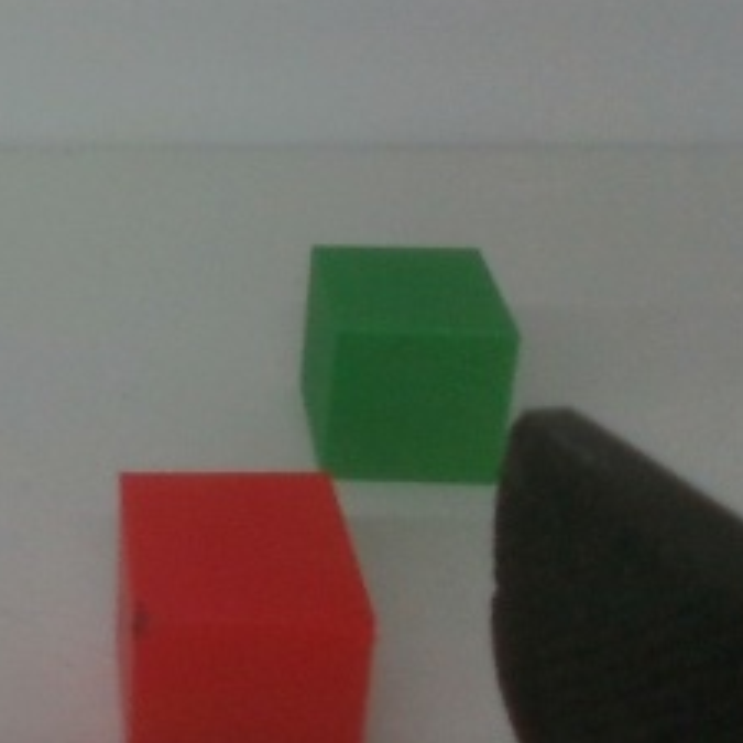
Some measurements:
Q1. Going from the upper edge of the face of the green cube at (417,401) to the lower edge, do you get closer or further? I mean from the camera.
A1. further

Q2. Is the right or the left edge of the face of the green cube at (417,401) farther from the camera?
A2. the right edge

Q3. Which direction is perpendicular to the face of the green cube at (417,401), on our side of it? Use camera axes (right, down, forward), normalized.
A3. [0.11, 0.50, -0.86]

